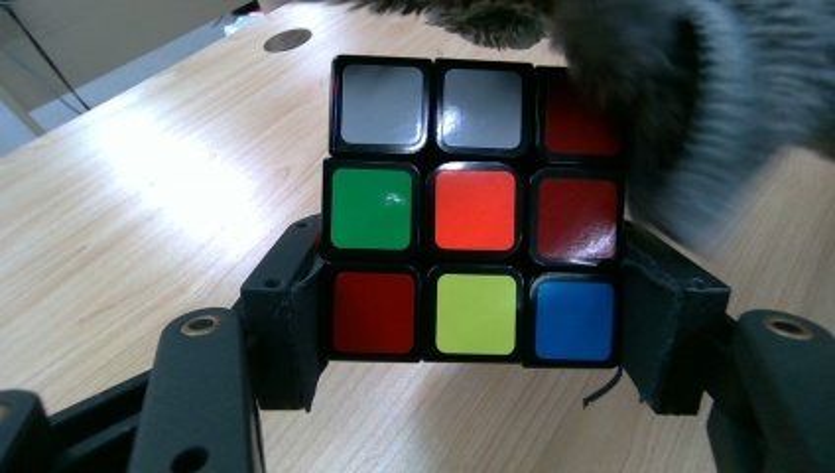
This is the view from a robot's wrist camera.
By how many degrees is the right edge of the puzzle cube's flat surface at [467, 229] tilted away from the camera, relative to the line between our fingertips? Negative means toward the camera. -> -1
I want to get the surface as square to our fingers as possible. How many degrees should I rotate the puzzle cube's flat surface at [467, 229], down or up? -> turn it down by 18 degrees
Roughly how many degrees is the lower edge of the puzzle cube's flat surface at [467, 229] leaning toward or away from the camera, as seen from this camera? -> toward the camera by 1 degree
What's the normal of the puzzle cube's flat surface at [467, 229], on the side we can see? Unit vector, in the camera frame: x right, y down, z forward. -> [-0.02, 0.00, -1.00]
